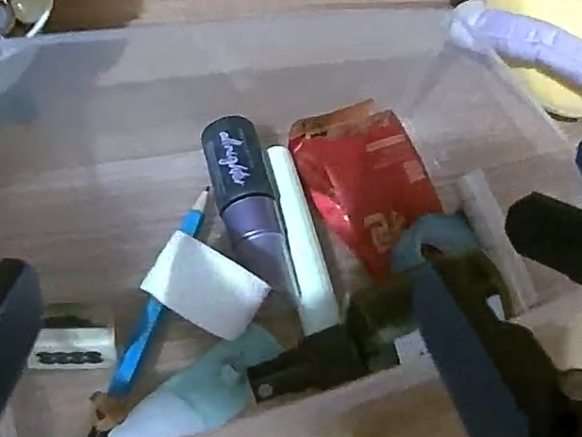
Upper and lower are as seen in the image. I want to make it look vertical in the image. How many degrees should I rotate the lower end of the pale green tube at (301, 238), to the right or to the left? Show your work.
Ends: lower (323, 332); upper (279, 144)
Result: turn it to the left by 13°
